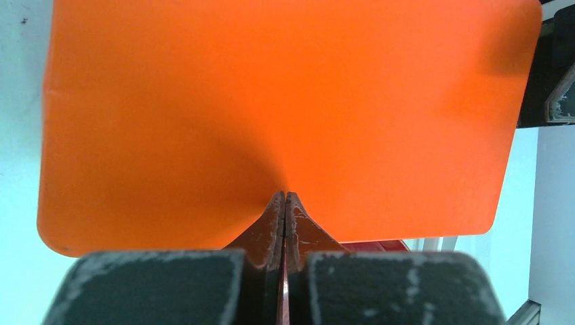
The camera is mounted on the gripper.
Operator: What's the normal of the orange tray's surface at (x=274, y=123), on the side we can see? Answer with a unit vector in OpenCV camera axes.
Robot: x=0.34, y=0.19, z=-0.92
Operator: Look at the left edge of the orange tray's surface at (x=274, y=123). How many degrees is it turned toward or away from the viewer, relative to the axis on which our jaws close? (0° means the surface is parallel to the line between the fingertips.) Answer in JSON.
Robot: {"direction": "toward", "degrees": 20}
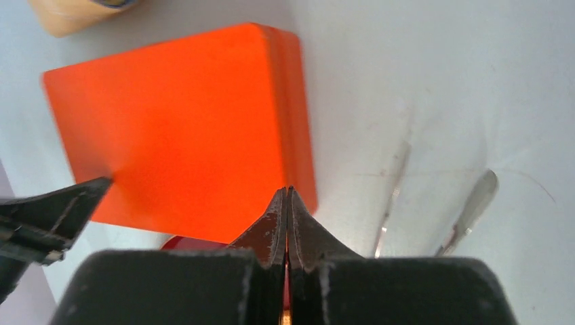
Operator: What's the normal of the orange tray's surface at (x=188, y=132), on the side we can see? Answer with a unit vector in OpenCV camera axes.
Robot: x=-0.42, y=0.29, z=-0.86
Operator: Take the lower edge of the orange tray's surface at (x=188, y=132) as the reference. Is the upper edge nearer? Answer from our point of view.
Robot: Yep.
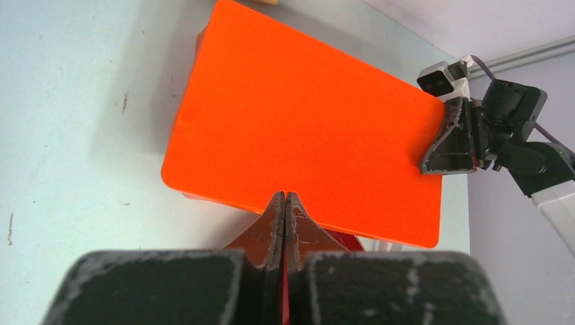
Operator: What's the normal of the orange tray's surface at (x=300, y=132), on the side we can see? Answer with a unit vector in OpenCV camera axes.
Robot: x=0.41, y=-0.11, z=-0.91
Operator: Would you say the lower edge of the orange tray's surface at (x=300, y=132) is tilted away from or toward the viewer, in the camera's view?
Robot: Toward.
